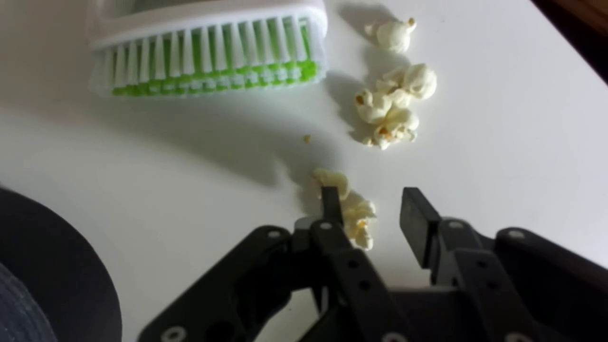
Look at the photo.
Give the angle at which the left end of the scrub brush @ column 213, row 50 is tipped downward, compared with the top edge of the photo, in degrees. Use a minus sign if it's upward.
3
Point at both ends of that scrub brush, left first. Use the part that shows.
column 81, row 57 and column 327, row 44
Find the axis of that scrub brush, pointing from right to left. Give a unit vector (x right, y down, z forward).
x=-1.00, y=0.04, z=0.03
